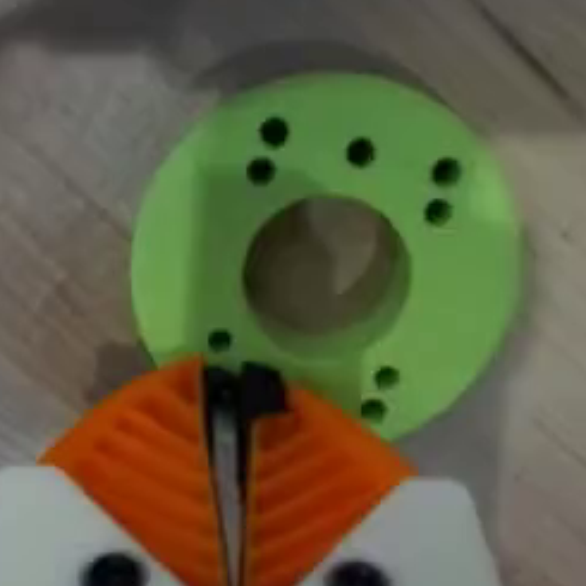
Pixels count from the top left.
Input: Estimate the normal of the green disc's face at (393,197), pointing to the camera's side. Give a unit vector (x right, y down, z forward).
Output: x=0.07, y=0.25, z=-0.97
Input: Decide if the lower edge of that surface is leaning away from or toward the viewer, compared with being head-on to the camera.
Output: Away from the viewer.
